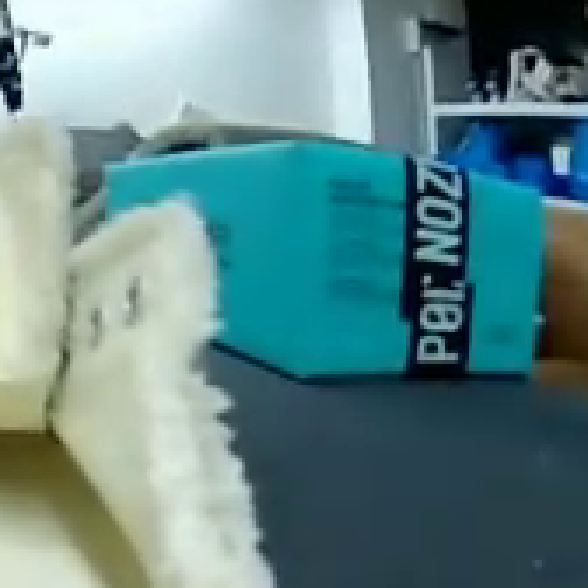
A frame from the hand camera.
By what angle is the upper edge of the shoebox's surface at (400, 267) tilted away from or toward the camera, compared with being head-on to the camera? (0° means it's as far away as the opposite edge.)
toward by 8°
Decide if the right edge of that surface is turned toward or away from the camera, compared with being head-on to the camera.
away
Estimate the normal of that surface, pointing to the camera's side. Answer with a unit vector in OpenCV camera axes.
x=0.53, y=0.13, z=-0.84
